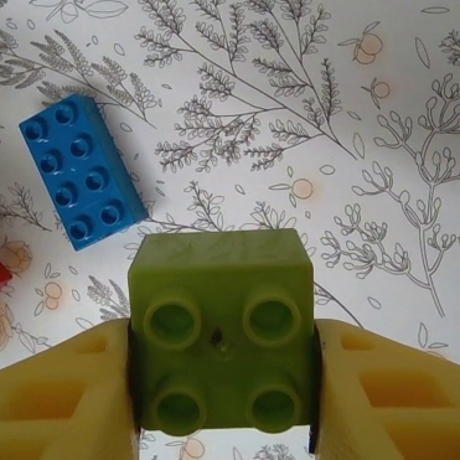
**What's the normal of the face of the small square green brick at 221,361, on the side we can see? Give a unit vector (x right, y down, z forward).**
x=0.01, y=0.22, z=-0.98

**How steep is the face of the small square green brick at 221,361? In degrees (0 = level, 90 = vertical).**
9 degrees

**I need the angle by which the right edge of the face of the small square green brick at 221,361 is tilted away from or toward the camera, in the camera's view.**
1 degree toward

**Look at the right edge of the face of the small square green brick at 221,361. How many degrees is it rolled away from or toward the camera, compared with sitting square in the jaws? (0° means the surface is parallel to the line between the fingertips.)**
1 degree toward

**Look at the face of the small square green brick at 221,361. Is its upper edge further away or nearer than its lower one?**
nearer

